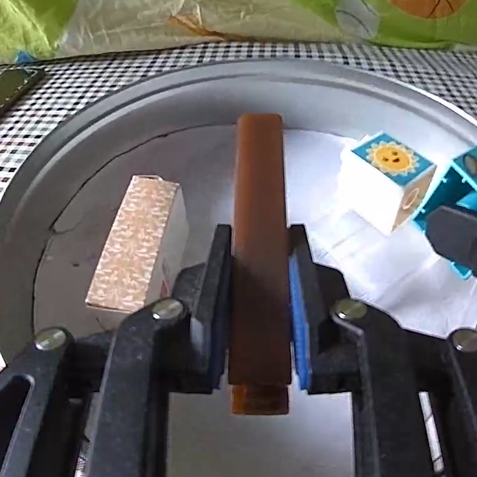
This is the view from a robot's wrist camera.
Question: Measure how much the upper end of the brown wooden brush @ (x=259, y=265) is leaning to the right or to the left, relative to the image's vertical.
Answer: 1° right

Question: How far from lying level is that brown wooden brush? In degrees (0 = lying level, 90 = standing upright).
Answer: 16°

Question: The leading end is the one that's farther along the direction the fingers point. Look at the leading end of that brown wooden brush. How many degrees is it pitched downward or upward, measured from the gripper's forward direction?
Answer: 36° up

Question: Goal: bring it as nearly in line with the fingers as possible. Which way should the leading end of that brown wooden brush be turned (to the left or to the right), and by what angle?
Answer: Turn it 1° left

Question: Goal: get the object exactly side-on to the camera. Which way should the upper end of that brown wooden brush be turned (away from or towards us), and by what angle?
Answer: Turn it 23° towards us

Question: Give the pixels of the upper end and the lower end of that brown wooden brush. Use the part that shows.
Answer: (x=260, y=113) and (x=257, y=415)

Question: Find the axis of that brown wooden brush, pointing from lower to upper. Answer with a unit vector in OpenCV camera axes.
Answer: x=0.04, y=-0.92, z=0.40

